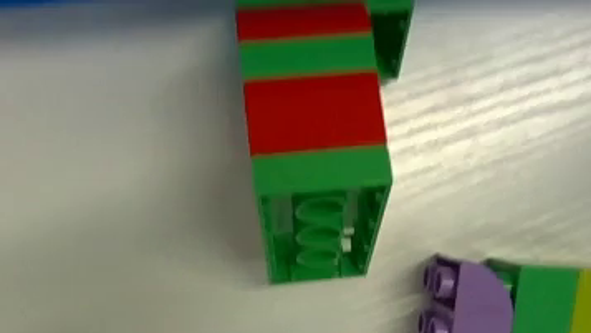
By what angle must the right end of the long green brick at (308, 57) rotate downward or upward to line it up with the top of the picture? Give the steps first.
Ends: right (376, 53); left (241, 61)
Result: Turn it 3° down
